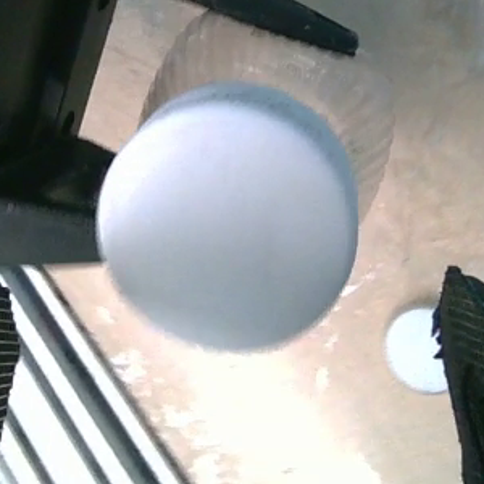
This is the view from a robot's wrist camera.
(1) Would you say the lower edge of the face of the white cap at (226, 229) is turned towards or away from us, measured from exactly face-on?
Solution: away from us
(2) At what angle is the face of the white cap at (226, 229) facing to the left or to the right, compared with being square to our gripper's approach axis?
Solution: to the left by 12°
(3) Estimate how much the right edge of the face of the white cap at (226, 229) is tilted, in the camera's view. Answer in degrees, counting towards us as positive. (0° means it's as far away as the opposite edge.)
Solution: 12
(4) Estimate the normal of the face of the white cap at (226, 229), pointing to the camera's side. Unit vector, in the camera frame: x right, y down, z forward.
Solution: [-0.17, 0.30, -0.94]
